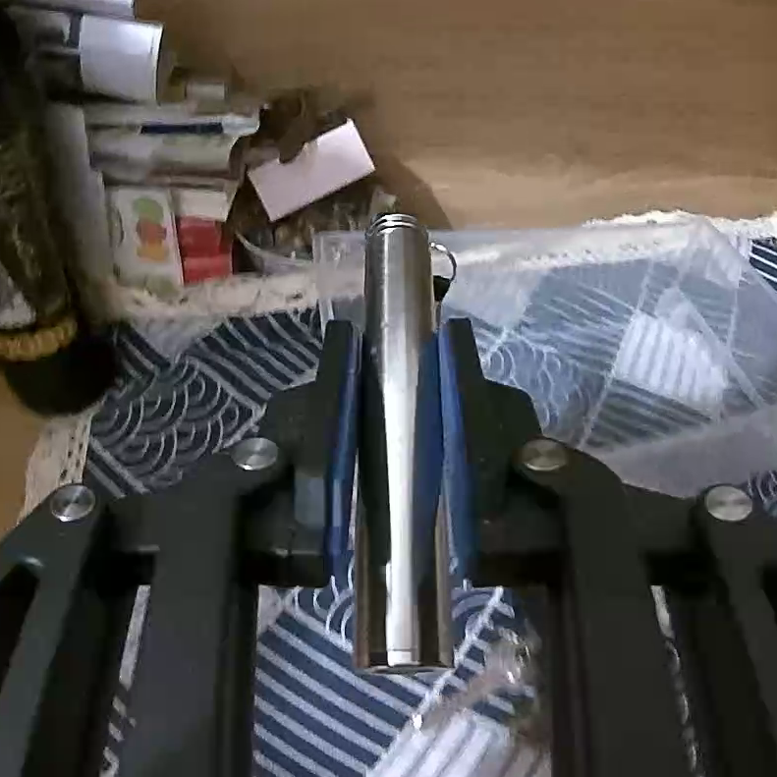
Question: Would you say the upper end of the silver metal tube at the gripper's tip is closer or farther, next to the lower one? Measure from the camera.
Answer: farther

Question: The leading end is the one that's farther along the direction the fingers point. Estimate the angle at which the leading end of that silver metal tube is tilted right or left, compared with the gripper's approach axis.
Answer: 0 degrees

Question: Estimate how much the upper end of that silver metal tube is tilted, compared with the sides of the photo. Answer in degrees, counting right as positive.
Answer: -1

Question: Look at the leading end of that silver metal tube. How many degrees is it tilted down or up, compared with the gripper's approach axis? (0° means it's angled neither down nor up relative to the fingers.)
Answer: up by 27 degrees

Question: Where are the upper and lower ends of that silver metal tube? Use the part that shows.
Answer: (398, 214) and (404, 670)

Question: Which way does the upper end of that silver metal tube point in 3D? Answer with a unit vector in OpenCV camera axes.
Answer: (0.00, -0.88, 0.48)

